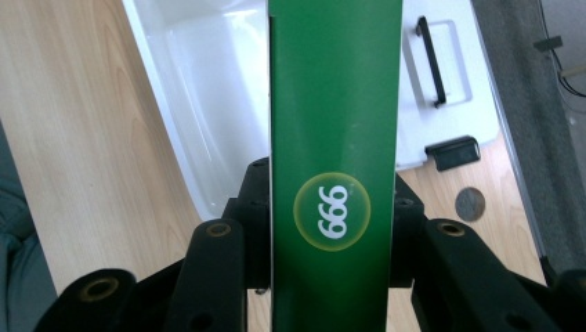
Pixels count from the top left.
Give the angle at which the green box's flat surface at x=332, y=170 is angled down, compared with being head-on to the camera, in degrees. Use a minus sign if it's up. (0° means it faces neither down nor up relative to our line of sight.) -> 10
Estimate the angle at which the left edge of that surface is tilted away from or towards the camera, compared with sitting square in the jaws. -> 2 deg away from the camera.
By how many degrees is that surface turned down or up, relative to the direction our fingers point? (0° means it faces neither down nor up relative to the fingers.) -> 9 deg up.
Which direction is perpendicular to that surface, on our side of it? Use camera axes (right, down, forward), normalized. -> x=-0.02, y=0.16, z=-0.99
